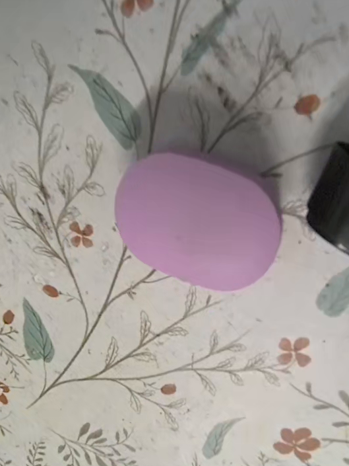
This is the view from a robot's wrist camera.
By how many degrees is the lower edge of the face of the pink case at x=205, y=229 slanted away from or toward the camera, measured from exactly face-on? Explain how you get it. Normal (right, down, forward): x=-0.25, y=0.29, z=-0.93
Result: 16 degrees away
